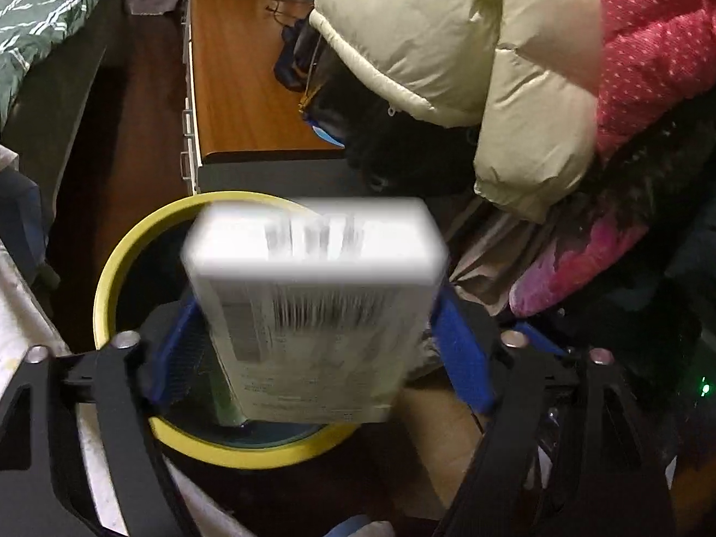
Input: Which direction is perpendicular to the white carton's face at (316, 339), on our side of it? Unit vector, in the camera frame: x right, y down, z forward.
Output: x=0.11, y=0.59, z=-0.80
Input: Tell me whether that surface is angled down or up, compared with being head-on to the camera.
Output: Down
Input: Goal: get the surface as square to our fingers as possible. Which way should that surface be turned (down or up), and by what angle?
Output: Turn it up by 7°
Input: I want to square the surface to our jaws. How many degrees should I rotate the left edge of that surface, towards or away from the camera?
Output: 0°
